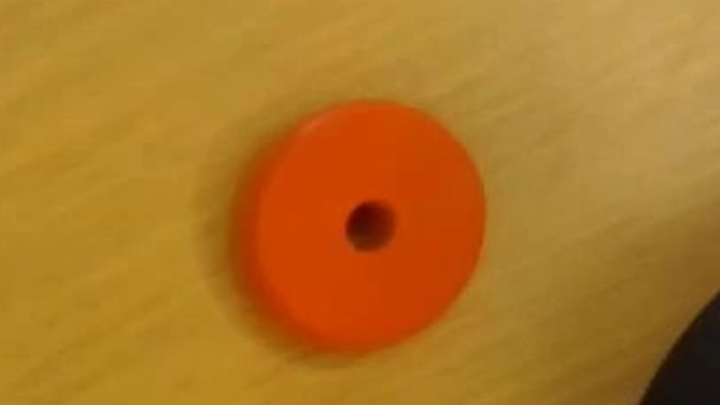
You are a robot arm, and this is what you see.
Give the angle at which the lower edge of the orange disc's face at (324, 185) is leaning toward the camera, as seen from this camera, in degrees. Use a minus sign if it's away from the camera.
3
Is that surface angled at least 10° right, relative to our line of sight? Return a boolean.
True
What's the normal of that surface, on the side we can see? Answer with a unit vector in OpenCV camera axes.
[0.34, -0.04, -0.94]
